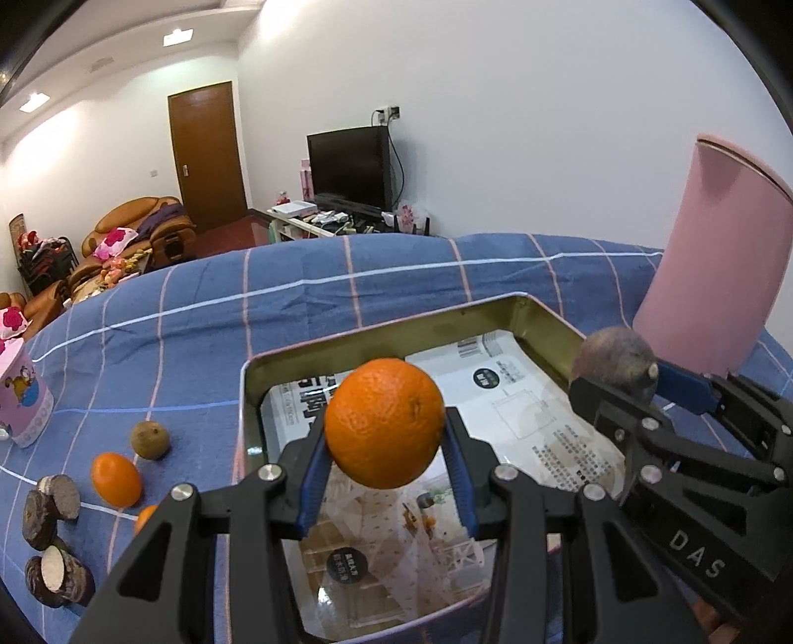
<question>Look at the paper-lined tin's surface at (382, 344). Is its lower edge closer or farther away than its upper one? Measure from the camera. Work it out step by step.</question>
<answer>Normal (right, down, forward): (0.37, 0.60, -0.71)
Result: Farther away</answer>
